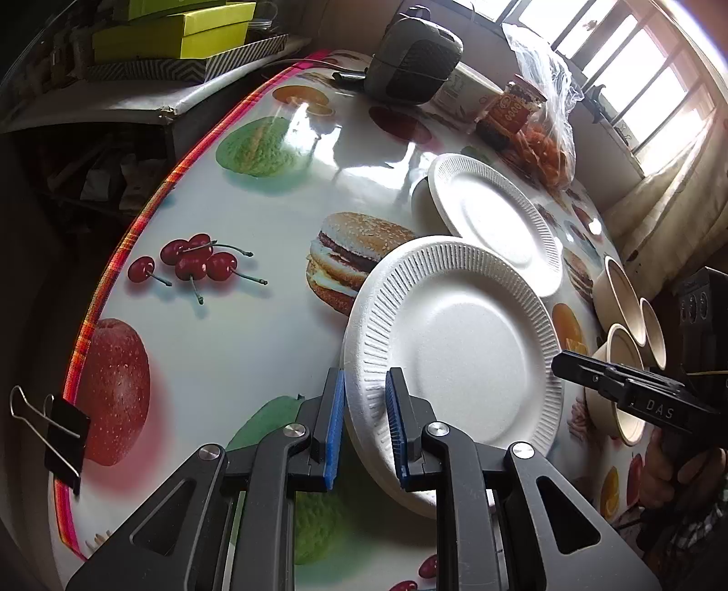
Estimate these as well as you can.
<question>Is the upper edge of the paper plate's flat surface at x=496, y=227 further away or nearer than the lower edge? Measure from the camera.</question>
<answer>further away</answer>
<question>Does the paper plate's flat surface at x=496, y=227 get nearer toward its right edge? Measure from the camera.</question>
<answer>no</answer>
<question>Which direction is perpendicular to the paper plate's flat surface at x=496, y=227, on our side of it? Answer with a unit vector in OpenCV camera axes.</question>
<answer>x=0.33, y=-0.41, z=-0.85</answer>
